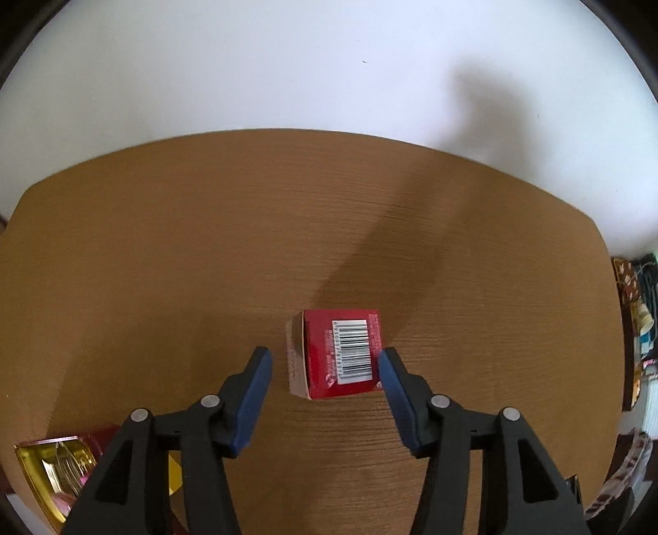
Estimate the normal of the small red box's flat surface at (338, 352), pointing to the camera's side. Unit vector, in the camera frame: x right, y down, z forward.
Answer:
x=0.23, y=-0.31, z=-0.92
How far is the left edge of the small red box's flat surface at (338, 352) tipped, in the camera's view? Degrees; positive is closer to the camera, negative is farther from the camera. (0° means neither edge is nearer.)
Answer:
16
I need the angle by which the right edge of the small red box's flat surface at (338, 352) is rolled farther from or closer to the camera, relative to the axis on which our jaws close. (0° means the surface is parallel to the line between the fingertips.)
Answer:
12° farther from the camera
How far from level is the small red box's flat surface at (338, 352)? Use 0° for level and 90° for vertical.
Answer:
7°
